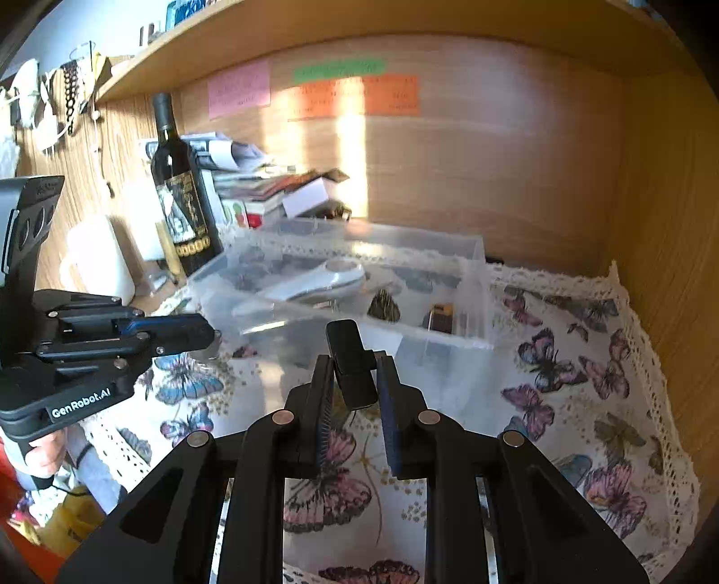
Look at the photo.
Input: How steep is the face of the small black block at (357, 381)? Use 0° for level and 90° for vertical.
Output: 21°
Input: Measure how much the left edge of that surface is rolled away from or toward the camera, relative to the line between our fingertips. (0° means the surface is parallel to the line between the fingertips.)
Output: toward the camera by 1°
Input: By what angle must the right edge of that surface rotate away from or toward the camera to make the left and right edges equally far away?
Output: turn it toward the camera by 2°
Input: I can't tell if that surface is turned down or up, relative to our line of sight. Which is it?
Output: up
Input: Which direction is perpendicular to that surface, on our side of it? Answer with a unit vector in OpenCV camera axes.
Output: x=0.04, y=-0.56, z=-0.83
